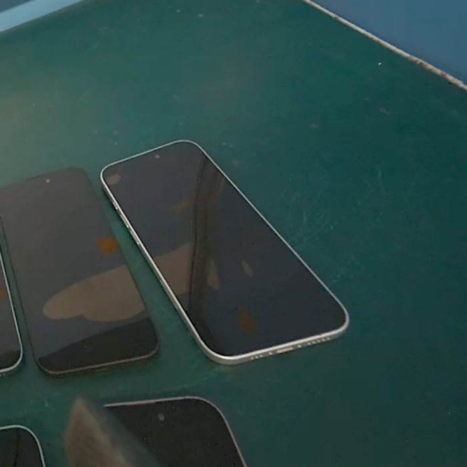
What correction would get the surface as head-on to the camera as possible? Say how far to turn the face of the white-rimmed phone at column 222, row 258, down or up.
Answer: turn it 35 degrees down
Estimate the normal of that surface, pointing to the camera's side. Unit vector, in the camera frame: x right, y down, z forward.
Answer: [0.11, -0.61, -0.78]
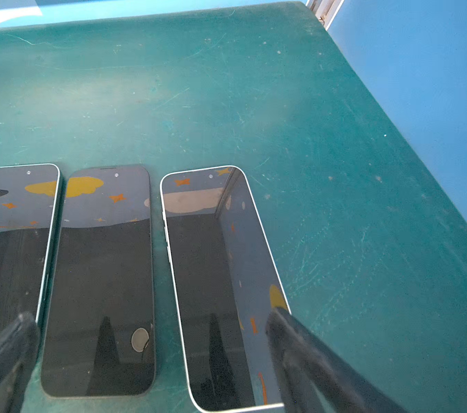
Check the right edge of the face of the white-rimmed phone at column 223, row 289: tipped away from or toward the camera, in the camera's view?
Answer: away
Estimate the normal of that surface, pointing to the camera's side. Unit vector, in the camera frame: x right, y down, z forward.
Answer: [0.26, -0.43, -0.87]
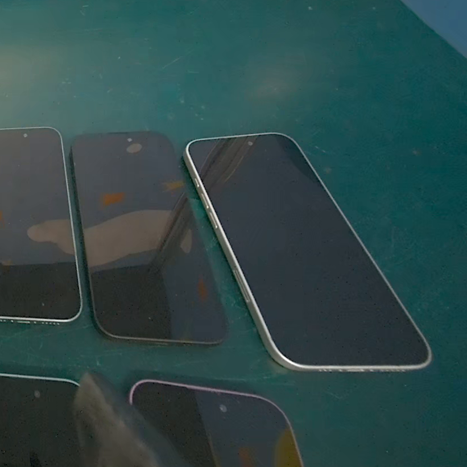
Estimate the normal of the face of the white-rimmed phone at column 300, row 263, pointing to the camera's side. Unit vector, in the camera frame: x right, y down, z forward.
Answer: [0.38, -0.49, -0.78]
